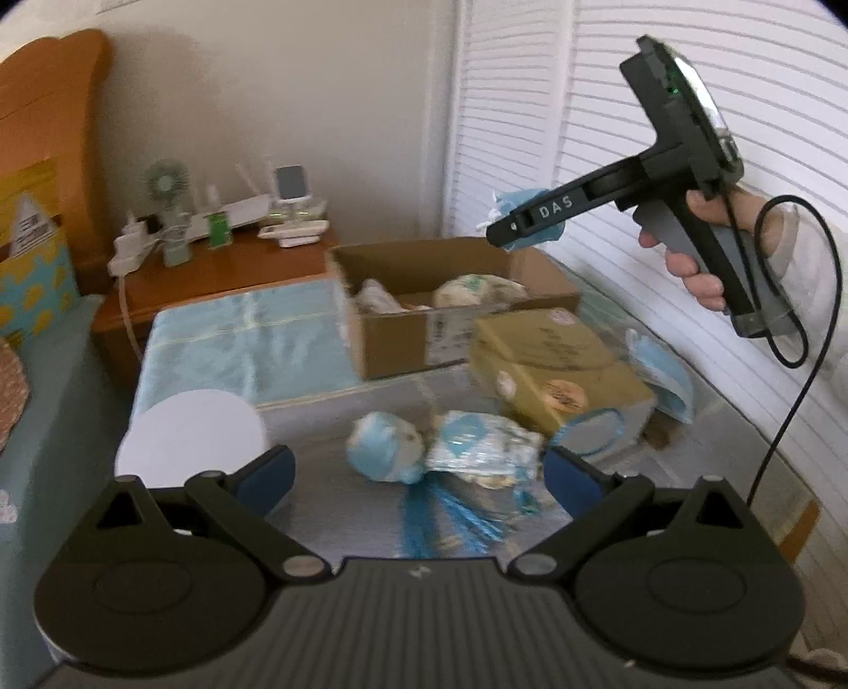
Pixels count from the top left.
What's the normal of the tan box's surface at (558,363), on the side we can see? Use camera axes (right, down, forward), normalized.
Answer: x=0.06, y=-0.80, z=-0.60
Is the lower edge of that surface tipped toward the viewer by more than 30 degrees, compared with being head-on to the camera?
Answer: yes
